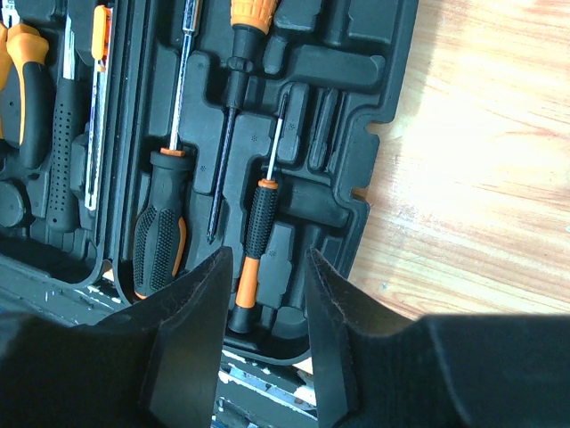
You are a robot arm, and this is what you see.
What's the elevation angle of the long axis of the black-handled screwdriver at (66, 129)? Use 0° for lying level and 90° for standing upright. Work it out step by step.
Ends: upper (74, 17); lower (58, 232)
Axis, lower to upper (right, down, forward): x=0.21, y=-0.96, z=-0.21
Up: x=-0.26, y=0.17, z=-0.95
Result: 1 degree
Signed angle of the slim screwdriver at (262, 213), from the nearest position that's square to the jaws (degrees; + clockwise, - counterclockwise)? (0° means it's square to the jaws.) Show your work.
Ends: upper (285, 94); lower (239, 333)
Axis, lower to upper (right, down, forward): x=0.20, y=-0.96, z=-0.21
Fingers: x=0.00, y=-0.77, z=0.64
Result: 14
